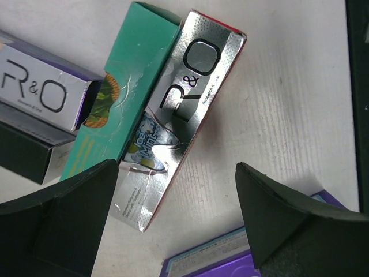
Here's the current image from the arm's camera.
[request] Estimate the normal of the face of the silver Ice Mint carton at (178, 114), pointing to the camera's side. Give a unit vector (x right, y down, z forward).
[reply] x=-0.12, y=0.21, z=-0.97
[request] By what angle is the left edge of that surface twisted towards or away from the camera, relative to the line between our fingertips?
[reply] 6 deg away from the camera.
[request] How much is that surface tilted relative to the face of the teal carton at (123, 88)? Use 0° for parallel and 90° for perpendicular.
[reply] 1 deg.
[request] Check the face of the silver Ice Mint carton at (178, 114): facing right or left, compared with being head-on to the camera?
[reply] Left.
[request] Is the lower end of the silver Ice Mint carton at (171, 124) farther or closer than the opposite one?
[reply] Farther.
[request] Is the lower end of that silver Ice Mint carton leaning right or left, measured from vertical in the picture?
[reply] Left.
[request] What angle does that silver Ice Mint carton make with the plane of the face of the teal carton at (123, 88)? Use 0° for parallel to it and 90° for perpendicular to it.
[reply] 1 deg.
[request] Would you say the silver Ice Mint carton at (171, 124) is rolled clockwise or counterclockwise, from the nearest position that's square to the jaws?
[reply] Clockwise.
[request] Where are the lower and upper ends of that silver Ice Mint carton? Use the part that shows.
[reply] (126, 224) and (219, 20)
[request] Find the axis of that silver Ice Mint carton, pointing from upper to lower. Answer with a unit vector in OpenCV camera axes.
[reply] x=-0.42, y=0.87, z=0.25
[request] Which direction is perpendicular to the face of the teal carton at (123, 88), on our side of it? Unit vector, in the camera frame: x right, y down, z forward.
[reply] x=-0.13, y=0.20, z=-0.97
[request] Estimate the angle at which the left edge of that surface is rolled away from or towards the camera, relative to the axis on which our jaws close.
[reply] 7 deg away from the camera.
